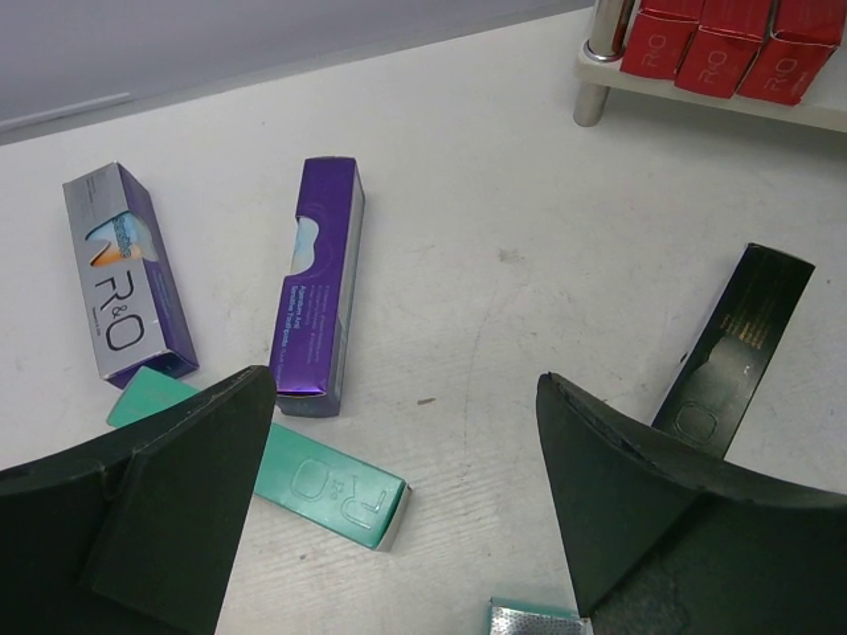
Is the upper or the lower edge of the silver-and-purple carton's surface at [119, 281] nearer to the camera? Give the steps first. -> Normal (right, down, forward): x=-0.08, y=-0.43, z=-0.90
Result: the lower edge
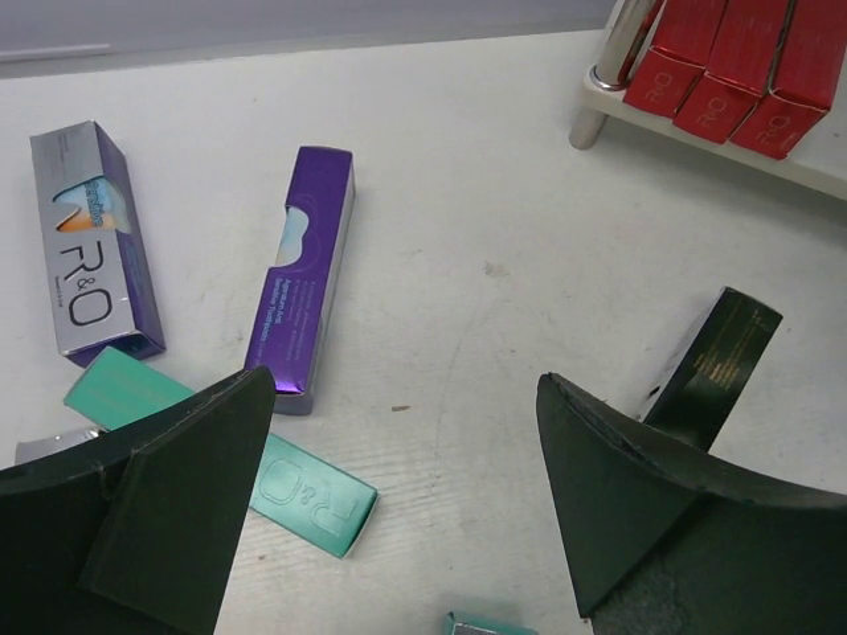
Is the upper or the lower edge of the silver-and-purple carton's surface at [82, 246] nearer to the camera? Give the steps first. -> Normal (right, down, forward): x=0.04, y=-0.41, z=-0.91
Result: the lower edge
